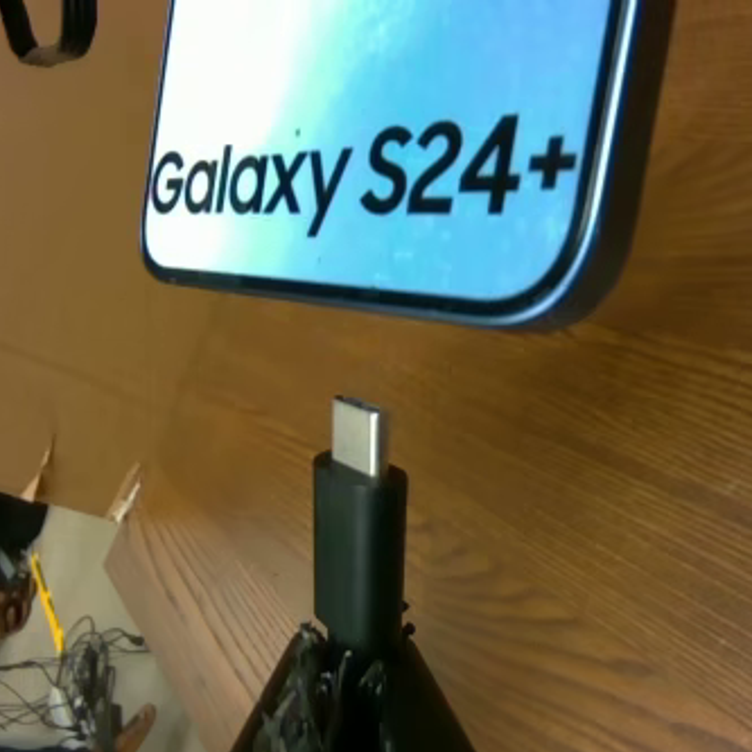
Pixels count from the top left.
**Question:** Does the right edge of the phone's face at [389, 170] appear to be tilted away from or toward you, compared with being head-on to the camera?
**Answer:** Toward me.

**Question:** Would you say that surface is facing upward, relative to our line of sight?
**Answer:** Yes.

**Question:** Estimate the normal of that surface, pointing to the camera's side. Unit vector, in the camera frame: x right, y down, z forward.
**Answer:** x=-0.67, y=-0.09, z=-0.74

